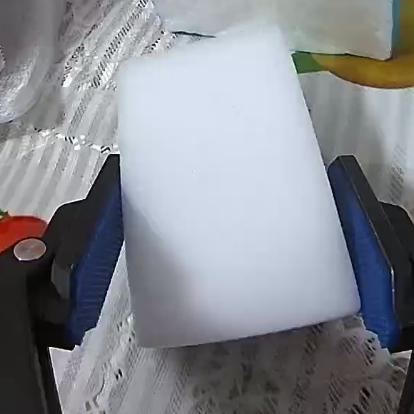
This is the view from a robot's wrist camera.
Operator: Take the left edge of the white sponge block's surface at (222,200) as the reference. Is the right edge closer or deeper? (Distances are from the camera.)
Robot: Closer.
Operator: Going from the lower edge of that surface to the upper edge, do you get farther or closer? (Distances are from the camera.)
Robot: Farther.
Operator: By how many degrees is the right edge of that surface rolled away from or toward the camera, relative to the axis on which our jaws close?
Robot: Toward the camera by 8 deg.
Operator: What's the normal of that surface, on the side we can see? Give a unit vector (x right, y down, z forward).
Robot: x=-0.18, y=-0.29, z=-0.94
